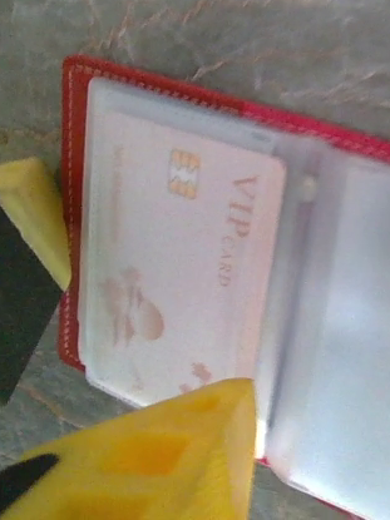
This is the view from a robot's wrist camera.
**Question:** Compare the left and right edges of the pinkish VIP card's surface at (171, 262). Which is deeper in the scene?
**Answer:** The left edge

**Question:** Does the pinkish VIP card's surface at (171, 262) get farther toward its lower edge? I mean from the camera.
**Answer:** Yes

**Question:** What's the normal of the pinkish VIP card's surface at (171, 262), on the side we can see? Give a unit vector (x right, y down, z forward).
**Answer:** x=-0.61, y=0.27, z=-0.74

